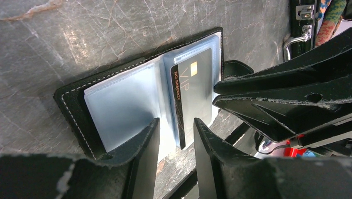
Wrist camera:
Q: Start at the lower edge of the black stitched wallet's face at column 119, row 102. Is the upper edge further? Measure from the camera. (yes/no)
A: no
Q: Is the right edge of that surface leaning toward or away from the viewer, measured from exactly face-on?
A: away
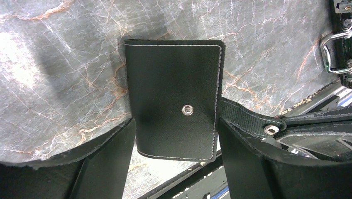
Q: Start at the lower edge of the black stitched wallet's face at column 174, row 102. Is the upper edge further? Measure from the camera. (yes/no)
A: no
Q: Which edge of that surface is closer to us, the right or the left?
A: right
